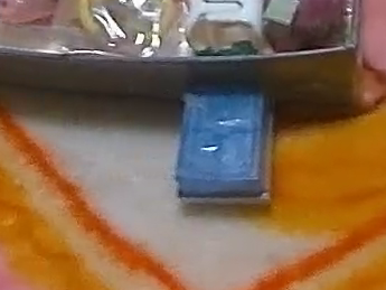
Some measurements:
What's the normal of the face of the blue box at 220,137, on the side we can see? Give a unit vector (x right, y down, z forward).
[-0.23, -0.37, -0.90]

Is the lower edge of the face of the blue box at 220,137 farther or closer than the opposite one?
Closer.

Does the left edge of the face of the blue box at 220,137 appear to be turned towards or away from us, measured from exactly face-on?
Away from us.

